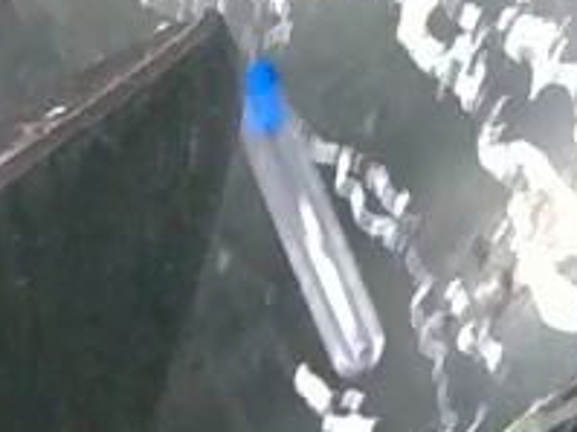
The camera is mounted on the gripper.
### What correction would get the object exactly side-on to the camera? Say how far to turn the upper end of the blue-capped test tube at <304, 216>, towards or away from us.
turn it 7 degrees away from us

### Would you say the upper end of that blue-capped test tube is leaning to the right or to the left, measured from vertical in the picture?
left

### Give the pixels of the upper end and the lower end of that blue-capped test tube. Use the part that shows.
<245, 65> and <366, 372>

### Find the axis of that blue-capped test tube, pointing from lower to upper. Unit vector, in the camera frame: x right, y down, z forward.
(-0.38, -0.92, -0.12)

